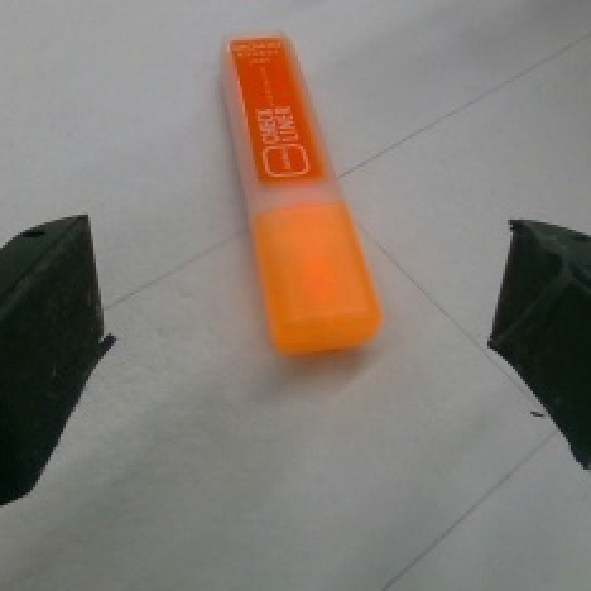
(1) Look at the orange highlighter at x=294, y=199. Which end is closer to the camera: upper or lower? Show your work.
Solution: Ends: upper x=251, y=34; lower x=334, y=351
Axis, lower to upper (right, down, forward): (-0.20, -0.85, 0.50)
Result: lower
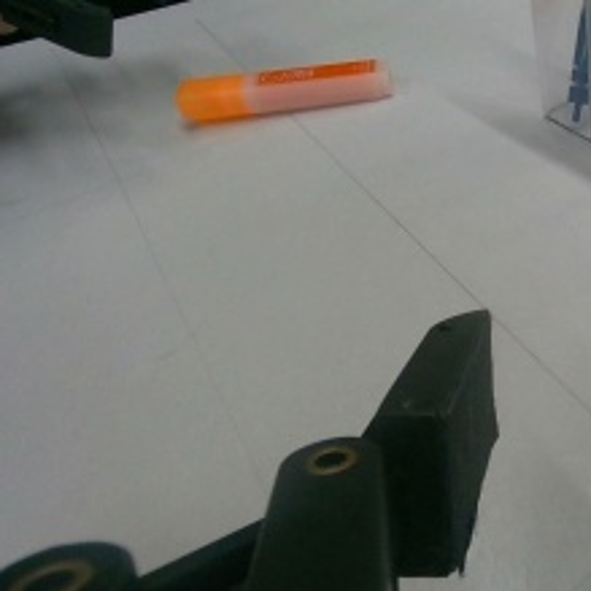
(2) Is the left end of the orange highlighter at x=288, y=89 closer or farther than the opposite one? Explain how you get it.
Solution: Ends: left x=176, y=103; right x=389, y=78
Axis, right to left (right, down, forward): (-0.94, 0.16, 0.31)
Result: farther
